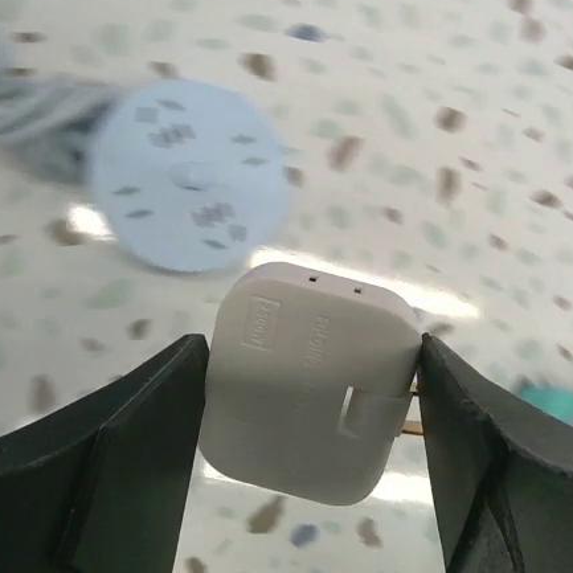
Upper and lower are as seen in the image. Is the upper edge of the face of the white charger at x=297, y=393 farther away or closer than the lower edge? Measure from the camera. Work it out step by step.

Normal (right, down, forward): (-0.16, 0.25, -0.95)
Result: Closer.

